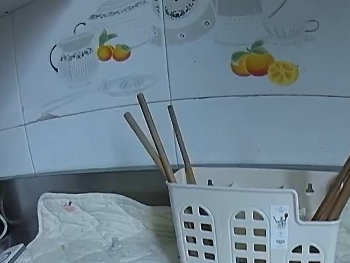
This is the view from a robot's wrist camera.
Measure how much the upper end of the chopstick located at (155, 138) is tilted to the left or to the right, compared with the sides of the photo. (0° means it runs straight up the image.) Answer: to the left by 20 degrees
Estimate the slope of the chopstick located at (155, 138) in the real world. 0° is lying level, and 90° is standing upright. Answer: 77 degrees
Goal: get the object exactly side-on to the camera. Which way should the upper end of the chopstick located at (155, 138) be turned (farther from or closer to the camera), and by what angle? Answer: turn it farther from the camera by 7 degrees
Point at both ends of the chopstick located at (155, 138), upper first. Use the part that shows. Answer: (139, 92) and (172, 183)
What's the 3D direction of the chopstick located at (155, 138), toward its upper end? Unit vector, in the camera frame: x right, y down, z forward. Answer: [-0.33, -0.94, -0.12]
